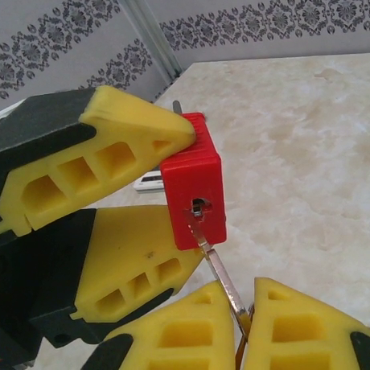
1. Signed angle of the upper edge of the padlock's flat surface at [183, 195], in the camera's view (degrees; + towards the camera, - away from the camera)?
33
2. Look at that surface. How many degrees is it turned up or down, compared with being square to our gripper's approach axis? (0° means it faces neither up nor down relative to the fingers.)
Down by 5 degrees
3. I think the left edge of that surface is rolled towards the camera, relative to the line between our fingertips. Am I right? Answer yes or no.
Yes
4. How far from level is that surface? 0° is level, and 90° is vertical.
82 degrees
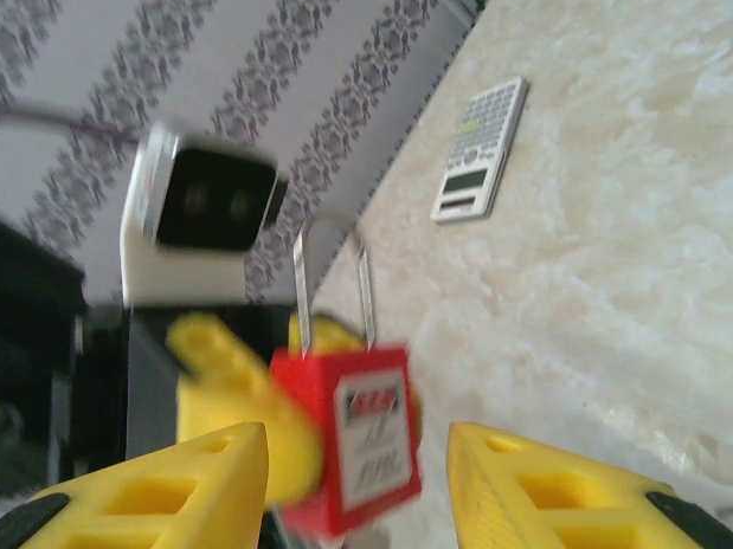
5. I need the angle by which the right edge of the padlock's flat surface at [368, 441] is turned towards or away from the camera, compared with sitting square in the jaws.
Away from the camera by 45 degrees
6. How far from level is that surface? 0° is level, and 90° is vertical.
82 degrees
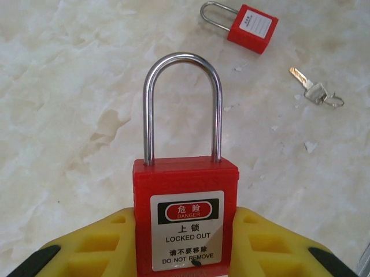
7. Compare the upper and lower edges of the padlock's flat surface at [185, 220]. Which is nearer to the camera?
The upper edge
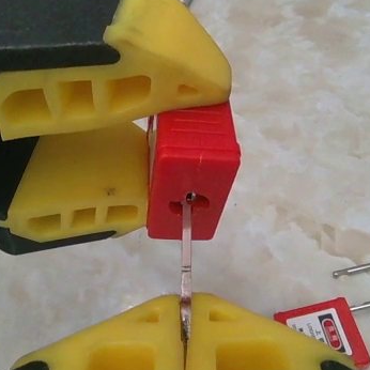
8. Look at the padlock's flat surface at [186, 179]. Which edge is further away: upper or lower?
The lower edge
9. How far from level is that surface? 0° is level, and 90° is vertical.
86 degrees
